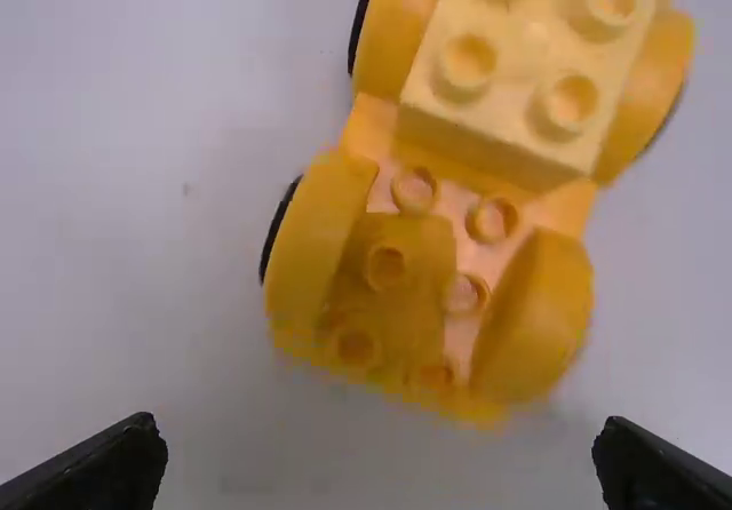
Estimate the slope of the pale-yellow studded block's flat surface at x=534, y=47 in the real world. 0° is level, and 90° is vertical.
3°

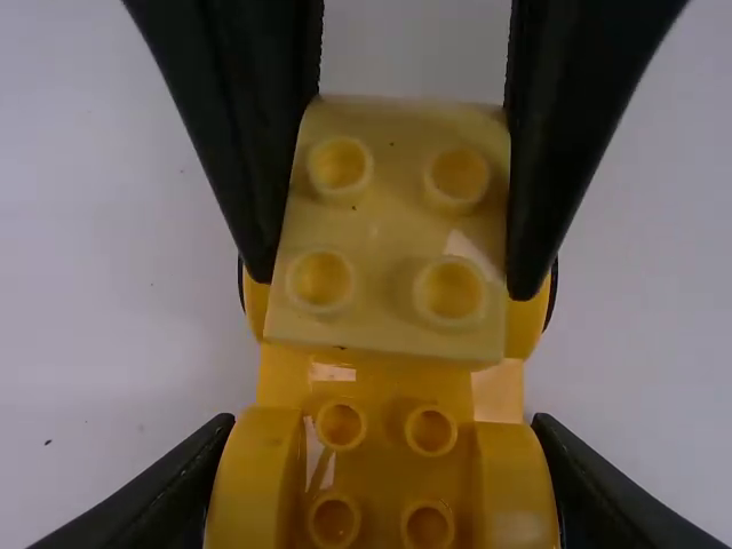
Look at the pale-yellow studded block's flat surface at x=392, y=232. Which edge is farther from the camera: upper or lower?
upper

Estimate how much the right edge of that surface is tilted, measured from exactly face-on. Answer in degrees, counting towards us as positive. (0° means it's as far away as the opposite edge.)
2

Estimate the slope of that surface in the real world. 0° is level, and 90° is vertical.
8°

